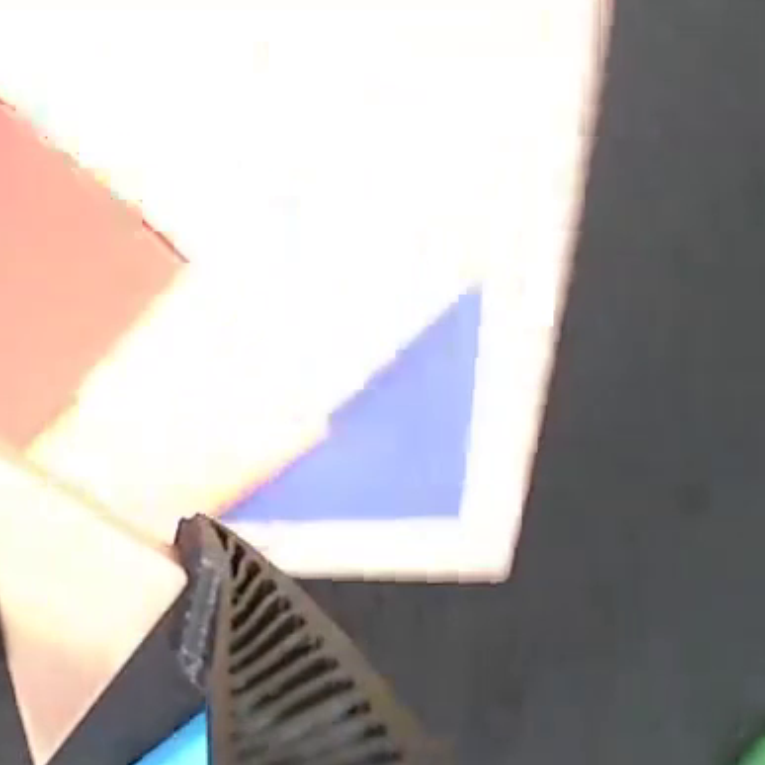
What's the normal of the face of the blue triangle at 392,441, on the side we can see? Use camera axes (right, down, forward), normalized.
(0.27, 0.41, -0.87)
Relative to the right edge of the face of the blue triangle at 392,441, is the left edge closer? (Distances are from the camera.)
Yes.
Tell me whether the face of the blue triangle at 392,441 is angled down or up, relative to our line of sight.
Down.
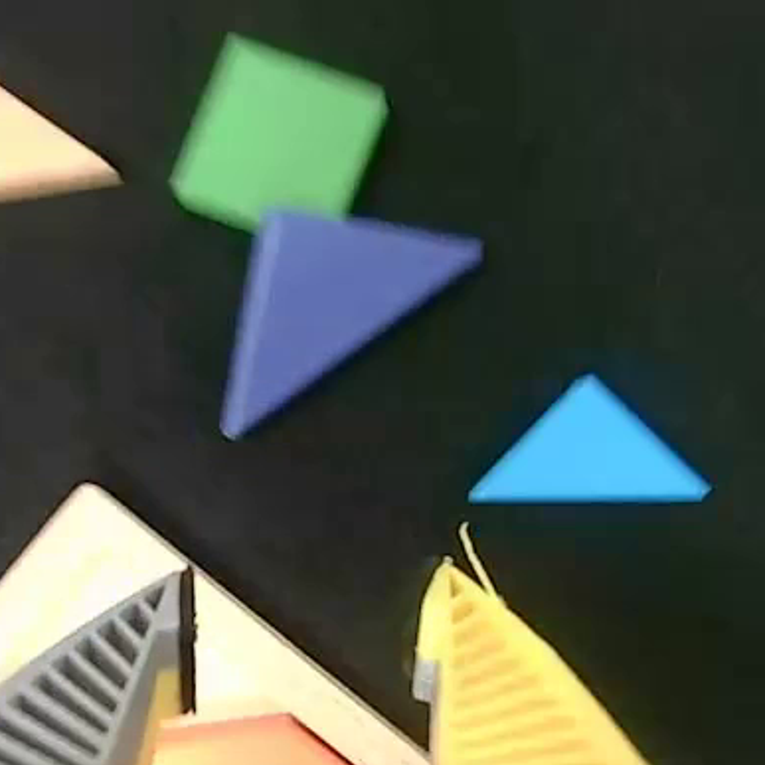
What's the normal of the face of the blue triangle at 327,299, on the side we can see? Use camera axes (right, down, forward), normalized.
(0.21, 0.00, -0.98)
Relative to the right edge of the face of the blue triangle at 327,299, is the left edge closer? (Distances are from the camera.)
Yes.
